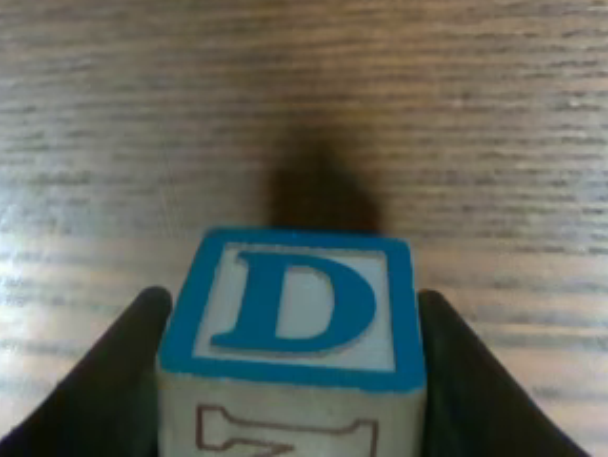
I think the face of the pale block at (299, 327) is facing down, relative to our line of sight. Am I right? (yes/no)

No.

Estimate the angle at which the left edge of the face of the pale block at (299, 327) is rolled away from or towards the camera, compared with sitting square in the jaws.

1° towards the camera.

